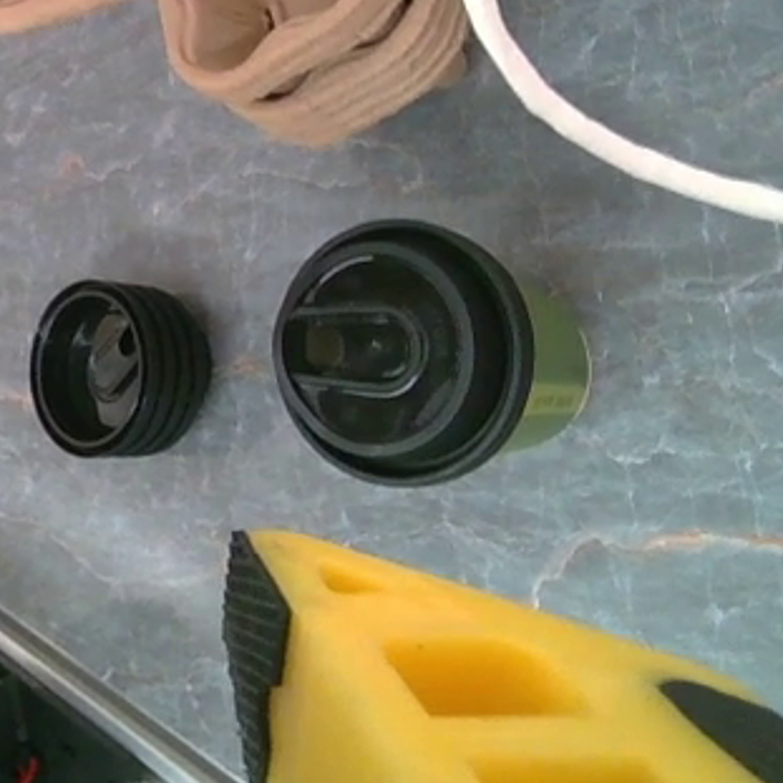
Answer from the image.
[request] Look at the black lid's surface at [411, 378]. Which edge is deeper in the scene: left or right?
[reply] Left.
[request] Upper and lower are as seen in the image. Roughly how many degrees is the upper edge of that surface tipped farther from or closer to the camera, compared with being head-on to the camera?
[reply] Farther by 3°.
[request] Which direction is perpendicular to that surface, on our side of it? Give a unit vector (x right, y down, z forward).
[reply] (-0.51, -0.04, -0.86)
